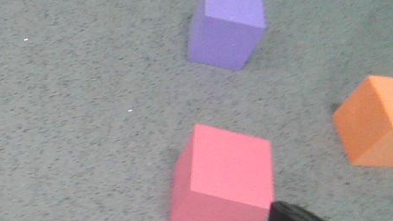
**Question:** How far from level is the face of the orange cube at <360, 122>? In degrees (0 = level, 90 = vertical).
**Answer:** 90 deg

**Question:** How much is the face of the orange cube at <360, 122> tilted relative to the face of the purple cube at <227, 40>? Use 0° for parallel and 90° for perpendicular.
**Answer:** 78 deg

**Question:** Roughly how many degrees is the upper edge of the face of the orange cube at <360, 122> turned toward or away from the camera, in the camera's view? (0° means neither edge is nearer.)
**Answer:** 6 deg away from the camera

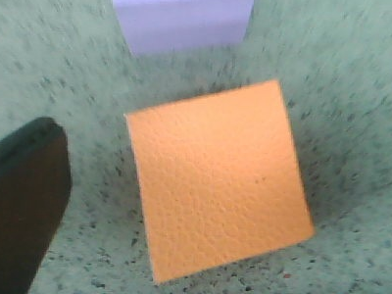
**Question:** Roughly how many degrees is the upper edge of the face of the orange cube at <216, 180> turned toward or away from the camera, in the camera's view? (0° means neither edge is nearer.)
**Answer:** 6 deg away from the camera

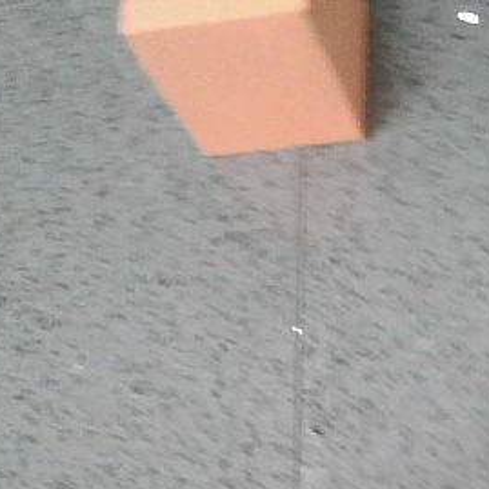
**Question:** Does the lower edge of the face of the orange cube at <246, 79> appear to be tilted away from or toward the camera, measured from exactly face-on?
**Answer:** away from the camera

